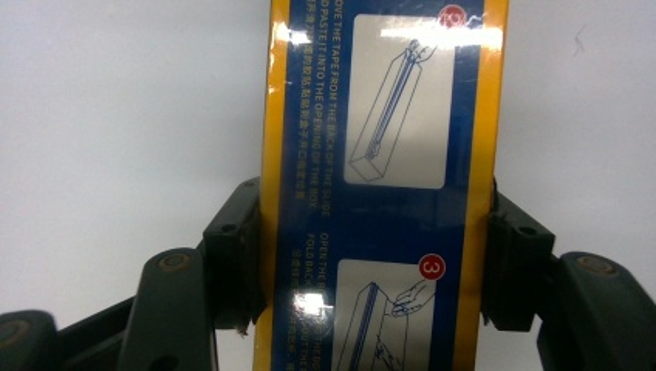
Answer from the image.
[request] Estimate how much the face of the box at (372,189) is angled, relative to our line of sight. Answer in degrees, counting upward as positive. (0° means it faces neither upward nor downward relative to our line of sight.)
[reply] -5
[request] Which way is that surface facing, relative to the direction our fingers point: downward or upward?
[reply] up
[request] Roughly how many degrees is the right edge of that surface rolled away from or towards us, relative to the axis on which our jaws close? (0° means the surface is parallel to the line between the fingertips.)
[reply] 5° towards
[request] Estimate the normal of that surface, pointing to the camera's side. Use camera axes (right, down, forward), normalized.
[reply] [-0.07, 0.07, -0.99]
